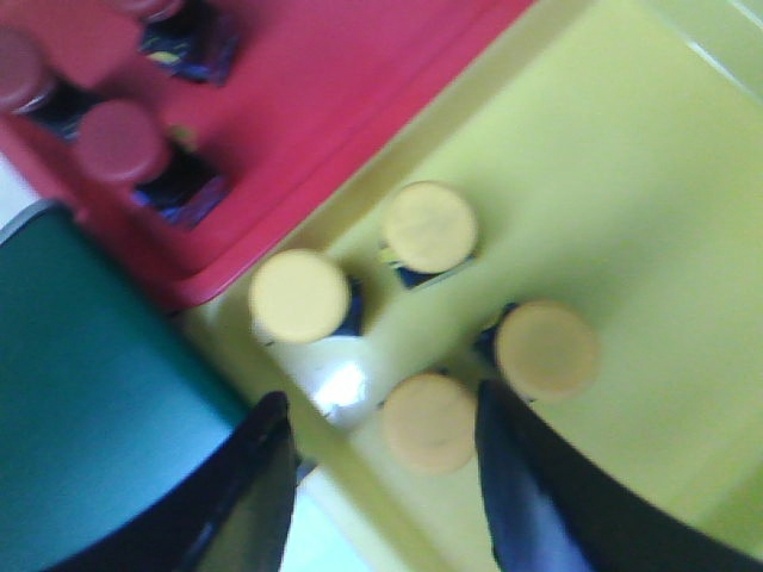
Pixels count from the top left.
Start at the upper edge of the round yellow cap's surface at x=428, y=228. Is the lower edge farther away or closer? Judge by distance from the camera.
Closer.
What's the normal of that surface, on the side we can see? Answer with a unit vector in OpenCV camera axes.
x=-0.05, y=-0.10, z=-0.99
